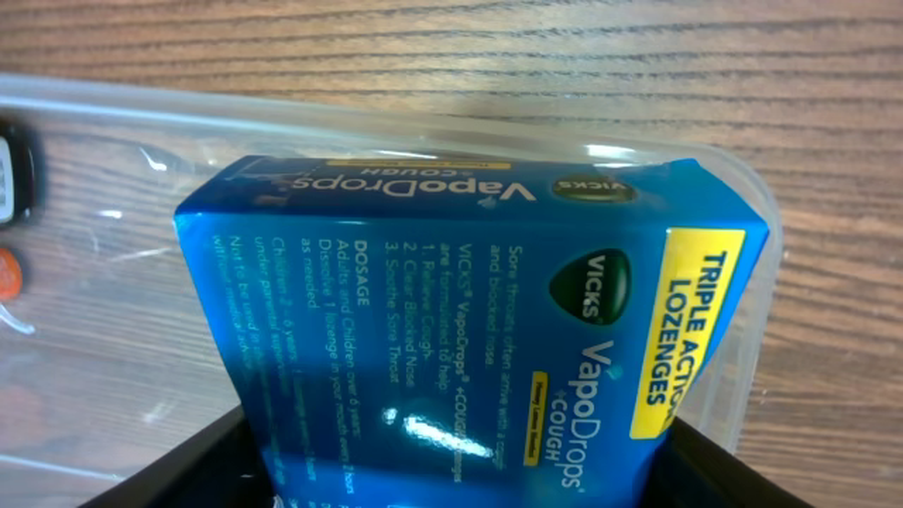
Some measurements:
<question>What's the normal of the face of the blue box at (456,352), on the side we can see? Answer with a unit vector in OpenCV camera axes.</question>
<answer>[-0.07, 0.42, -0.90]</answer>
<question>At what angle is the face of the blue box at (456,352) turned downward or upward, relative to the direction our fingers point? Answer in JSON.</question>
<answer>{"direction": "none", "degrees": 0}</answer>
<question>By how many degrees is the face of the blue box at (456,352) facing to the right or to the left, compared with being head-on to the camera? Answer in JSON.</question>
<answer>{"direction": "left", "degrees": 5}</answer>
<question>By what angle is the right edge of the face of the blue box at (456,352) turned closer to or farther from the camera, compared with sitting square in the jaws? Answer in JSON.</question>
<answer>{"direction": "closer", "degrees": 4}</answer>
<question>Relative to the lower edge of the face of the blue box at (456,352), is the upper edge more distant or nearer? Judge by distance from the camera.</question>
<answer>nearer</answer>
